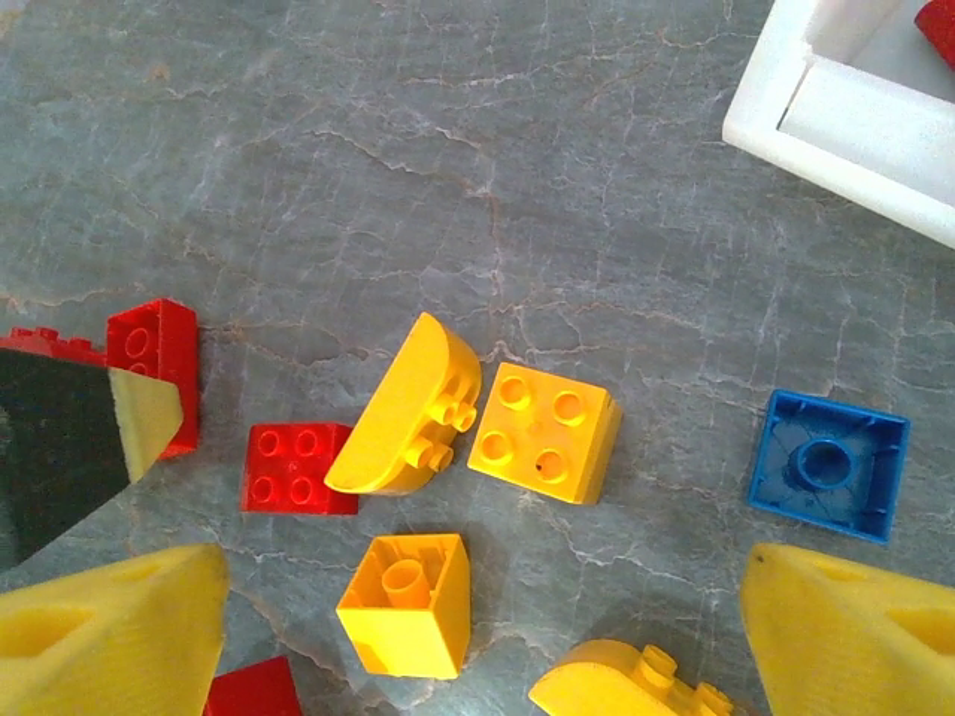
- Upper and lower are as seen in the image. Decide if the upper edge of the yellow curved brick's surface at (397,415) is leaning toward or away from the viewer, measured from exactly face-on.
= Away.
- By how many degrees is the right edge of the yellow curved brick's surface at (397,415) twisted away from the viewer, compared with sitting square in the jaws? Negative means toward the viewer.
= -19
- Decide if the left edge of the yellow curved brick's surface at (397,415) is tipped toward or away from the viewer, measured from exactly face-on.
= Away.
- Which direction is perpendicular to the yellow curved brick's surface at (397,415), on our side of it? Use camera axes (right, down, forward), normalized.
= (-0.33, -0.25, -0.91)
